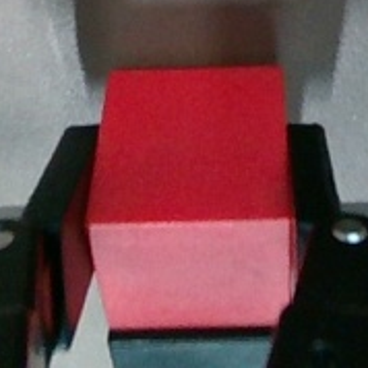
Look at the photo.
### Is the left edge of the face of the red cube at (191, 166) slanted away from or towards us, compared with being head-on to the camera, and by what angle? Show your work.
Normal (right, down, forward): (-0.07, -0.61, -0.79)
Result: away by 5°

